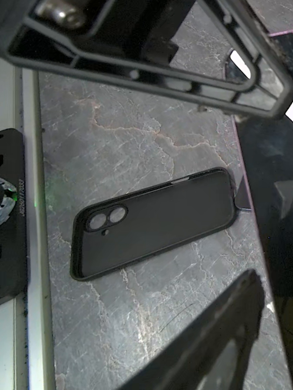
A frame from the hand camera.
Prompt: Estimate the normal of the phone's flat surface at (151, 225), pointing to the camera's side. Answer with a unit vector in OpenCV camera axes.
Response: x=-0.44, y=-0.45, z=-0.78

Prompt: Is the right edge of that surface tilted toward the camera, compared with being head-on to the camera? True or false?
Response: True

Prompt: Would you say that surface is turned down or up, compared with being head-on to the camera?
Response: Up

